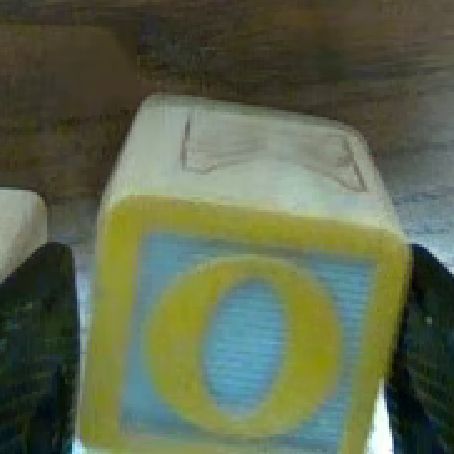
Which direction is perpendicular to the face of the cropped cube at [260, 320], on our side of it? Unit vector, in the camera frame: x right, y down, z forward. [-0.01, 0.34, -0.94]
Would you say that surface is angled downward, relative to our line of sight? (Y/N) Y
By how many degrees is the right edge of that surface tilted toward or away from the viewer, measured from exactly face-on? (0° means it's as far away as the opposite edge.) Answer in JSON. {"direction": "away", "degrees": 2}
